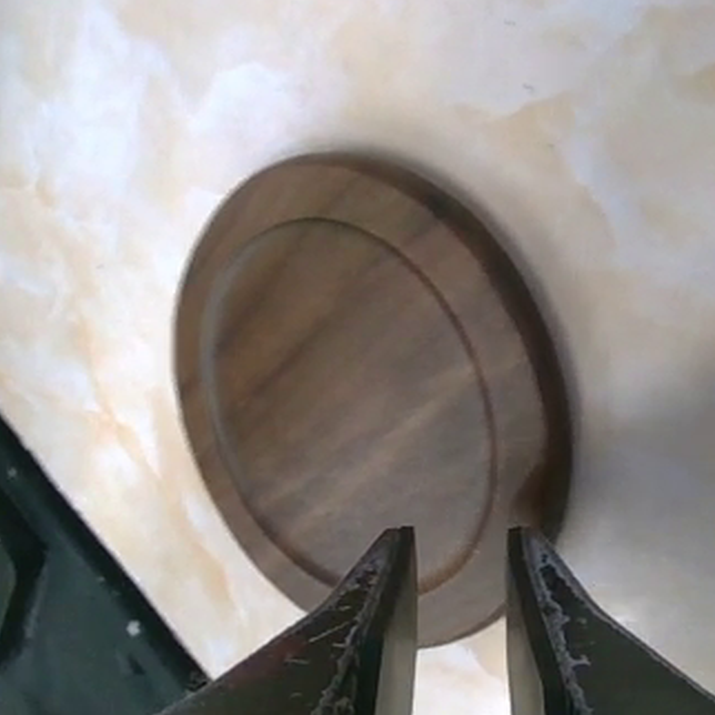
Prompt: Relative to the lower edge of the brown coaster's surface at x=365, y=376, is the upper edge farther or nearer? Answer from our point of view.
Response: Nearer.

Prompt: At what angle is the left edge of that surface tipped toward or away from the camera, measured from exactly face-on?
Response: Away by 43°.

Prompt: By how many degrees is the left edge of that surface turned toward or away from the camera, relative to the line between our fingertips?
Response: Away by 35°.

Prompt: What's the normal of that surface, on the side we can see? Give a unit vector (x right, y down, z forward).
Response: x=-0.67, y=0.21, z=-0.71

